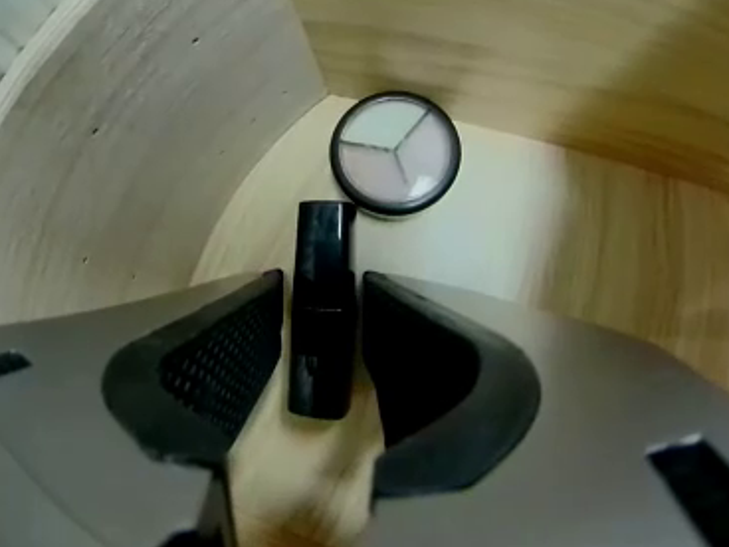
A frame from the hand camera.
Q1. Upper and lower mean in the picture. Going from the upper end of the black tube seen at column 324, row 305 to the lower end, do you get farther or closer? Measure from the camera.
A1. farther

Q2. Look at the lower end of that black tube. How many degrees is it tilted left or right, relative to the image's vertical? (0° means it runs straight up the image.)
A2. left by 1 degree

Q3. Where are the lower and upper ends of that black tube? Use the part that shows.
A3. column 321, row 421 and column 326, row 200

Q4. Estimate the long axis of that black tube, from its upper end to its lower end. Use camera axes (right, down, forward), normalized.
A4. (0.00, 0.99, 0.10)

